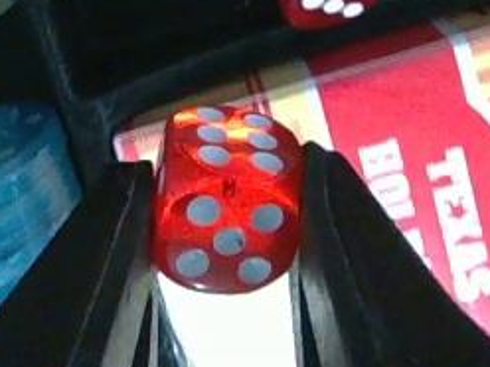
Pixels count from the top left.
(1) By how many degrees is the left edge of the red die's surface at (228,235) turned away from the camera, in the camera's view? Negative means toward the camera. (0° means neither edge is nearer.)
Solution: -6
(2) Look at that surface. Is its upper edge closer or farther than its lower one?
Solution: Closer
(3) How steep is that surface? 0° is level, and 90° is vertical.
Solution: 6°
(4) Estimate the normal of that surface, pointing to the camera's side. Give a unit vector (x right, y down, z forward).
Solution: (0.12, 0.42, -0.90)
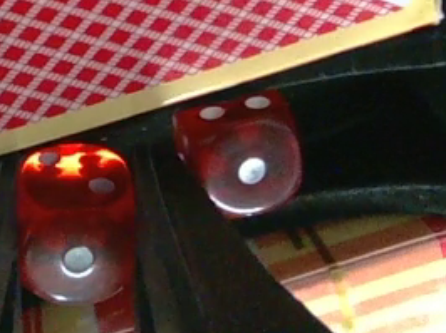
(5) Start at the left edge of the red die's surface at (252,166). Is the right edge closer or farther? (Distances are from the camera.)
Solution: Farther
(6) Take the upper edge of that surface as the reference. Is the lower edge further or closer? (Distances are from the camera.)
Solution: Further
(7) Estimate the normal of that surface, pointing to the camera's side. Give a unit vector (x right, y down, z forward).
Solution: (0.35, 0.58, -0.73)
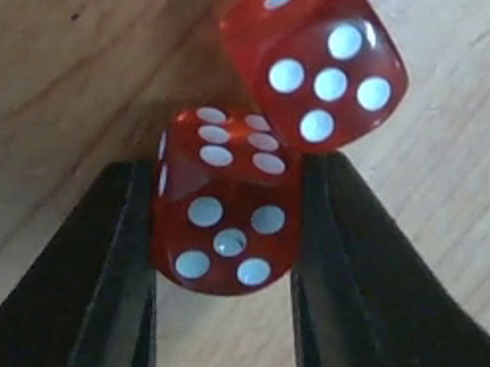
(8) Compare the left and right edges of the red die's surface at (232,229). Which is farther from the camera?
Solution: The right edge
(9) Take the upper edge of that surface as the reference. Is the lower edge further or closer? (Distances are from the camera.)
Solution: Further
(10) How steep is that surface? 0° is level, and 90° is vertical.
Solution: 3°
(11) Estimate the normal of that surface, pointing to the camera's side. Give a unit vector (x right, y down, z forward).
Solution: (0.16, 0.50, -0.85)
